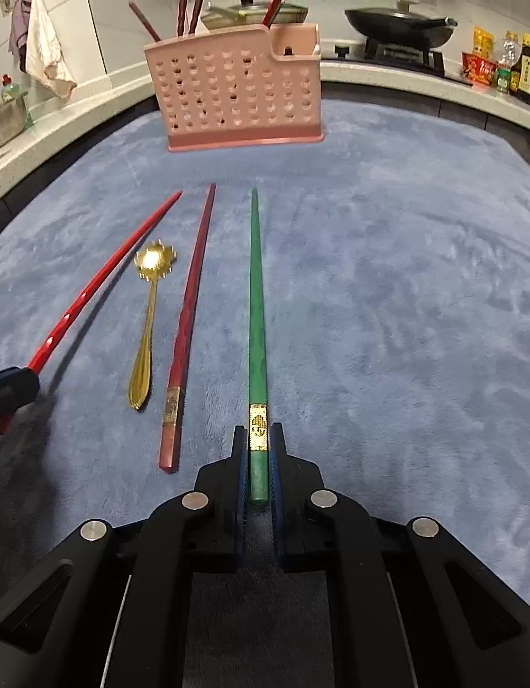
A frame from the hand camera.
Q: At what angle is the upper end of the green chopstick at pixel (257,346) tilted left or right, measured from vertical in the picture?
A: Left by 1 deg
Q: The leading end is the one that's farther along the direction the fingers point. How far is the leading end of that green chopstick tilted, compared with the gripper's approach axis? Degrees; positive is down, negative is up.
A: -40
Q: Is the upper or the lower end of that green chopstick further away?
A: The upper end
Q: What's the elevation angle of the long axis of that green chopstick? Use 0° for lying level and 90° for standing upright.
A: 3 deg
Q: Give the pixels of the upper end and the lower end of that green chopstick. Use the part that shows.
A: (255,188) and (259,504)
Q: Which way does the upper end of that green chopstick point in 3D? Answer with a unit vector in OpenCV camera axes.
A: x=-0.03, y=-0.79, z=0.61
